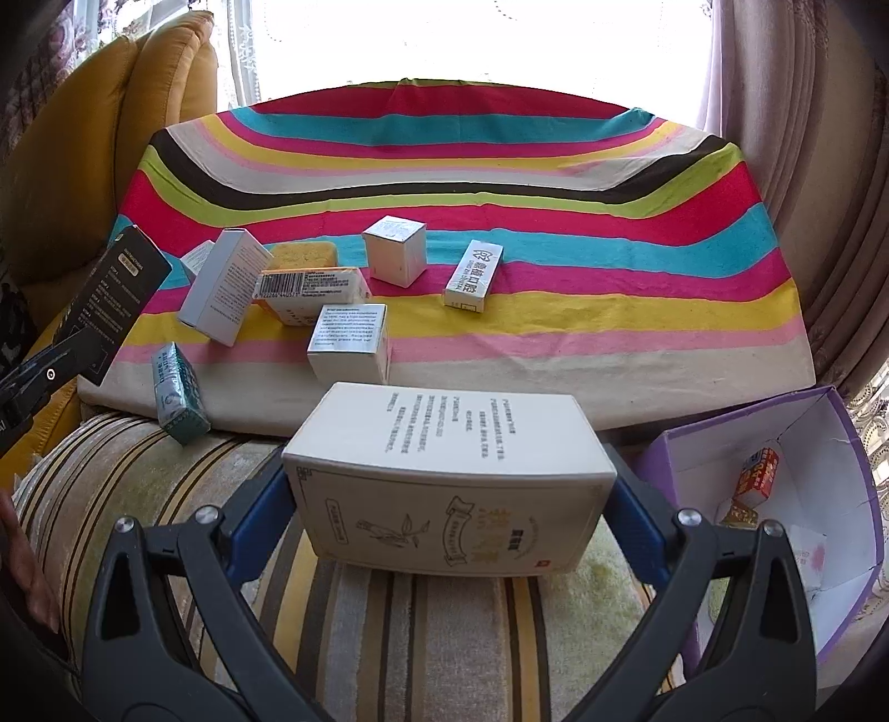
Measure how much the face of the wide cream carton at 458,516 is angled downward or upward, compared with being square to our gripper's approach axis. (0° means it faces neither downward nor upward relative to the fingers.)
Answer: 4° downward
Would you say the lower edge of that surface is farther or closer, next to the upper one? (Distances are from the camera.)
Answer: farther
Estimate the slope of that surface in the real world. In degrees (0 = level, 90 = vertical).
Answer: 61°
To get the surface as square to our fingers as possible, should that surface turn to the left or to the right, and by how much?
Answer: turn it 3° to the right
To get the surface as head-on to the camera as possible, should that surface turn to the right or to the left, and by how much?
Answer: turn it 2° to the right
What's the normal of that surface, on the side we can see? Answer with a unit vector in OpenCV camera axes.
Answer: [-0.06, 0.36, -0.93]
